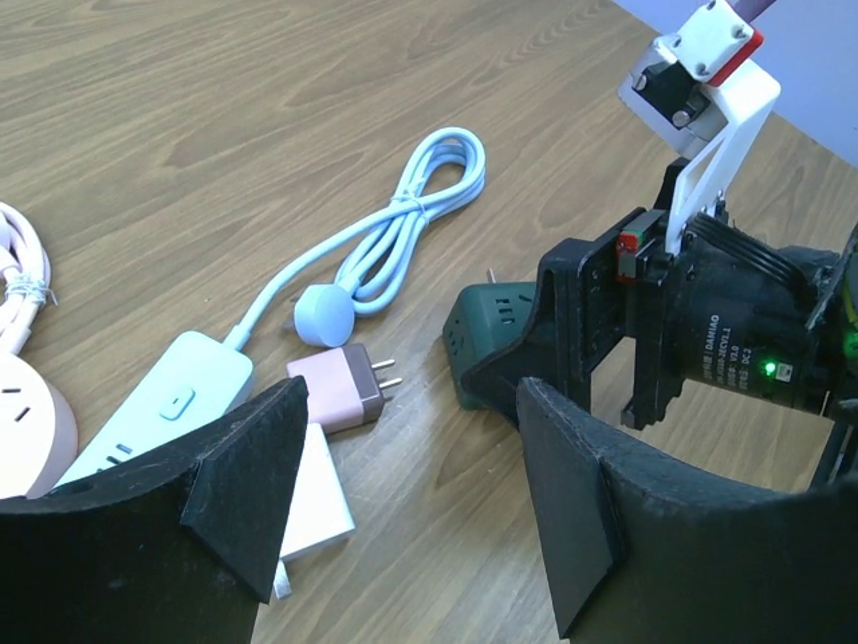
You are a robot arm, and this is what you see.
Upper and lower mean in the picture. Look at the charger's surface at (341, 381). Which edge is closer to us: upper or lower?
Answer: the lower edge
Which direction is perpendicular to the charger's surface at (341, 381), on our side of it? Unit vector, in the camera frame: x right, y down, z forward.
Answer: [0.19, -0.48, -0.86]
